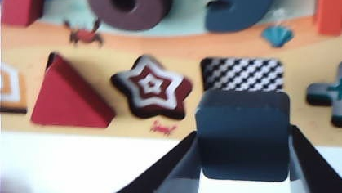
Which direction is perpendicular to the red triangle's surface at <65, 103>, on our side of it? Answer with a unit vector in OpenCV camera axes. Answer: (-0.26, 0.60, -0.76)
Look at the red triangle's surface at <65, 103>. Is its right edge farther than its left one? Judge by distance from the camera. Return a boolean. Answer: false
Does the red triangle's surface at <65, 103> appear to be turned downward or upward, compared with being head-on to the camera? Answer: down
